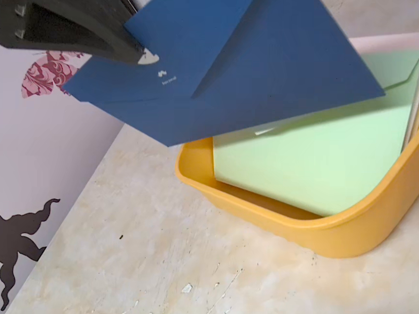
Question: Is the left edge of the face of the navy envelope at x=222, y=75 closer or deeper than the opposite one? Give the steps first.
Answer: Normal (right, down, forward): (-0.24, 0.89, -0.39)
Result: Deeper

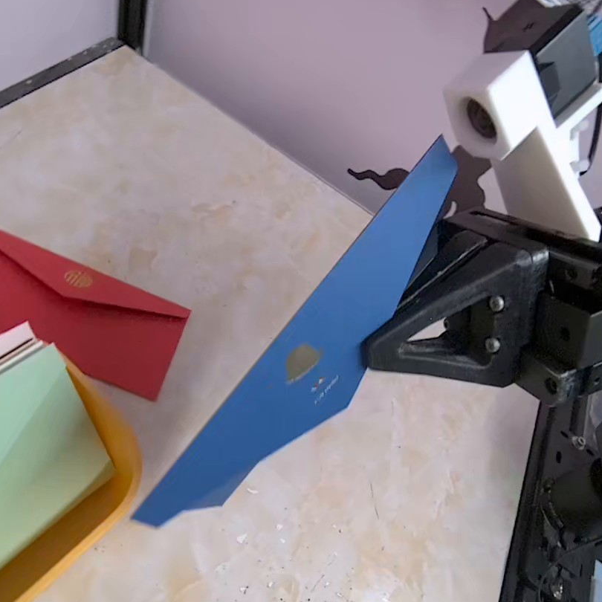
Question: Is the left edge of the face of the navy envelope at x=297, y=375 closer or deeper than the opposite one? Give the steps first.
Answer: Normal (right, down, forward): (0.35, 0.26, -0.90)
Result: Closer

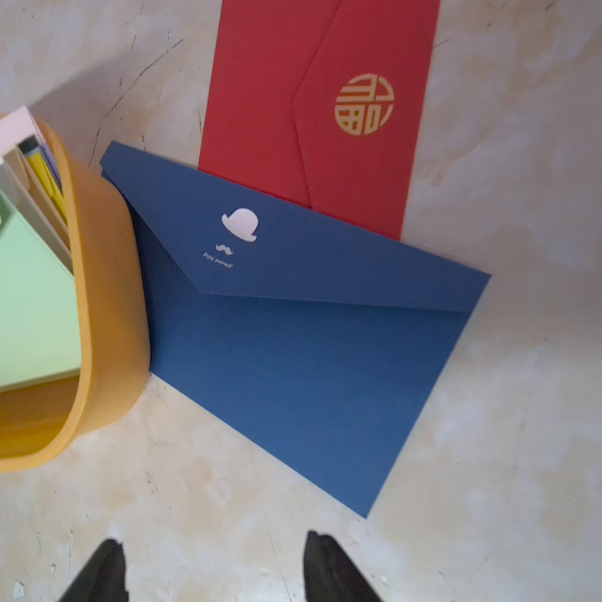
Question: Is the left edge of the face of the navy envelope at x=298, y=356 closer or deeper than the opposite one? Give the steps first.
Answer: Normal (right, down, forward): (-0.25, -0.07, -0.97)
Result: Deeper

